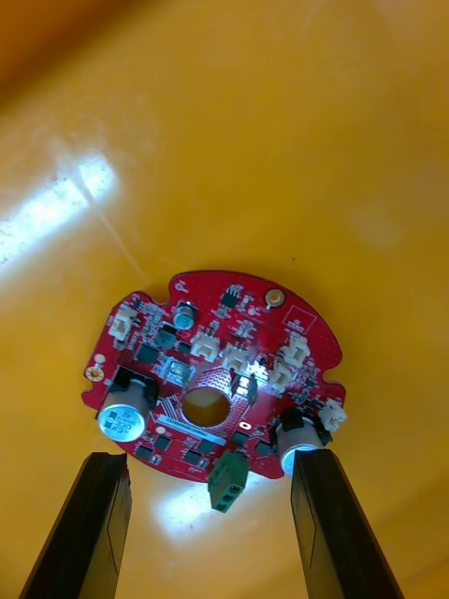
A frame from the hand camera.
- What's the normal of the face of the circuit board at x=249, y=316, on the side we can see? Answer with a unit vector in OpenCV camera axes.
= x=0.02, y=0.39, z=-0.92
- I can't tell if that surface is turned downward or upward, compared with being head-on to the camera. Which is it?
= Downward.
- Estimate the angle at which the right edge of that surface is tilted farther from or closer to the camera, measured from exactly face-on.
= 5 degrees farther from the camera.
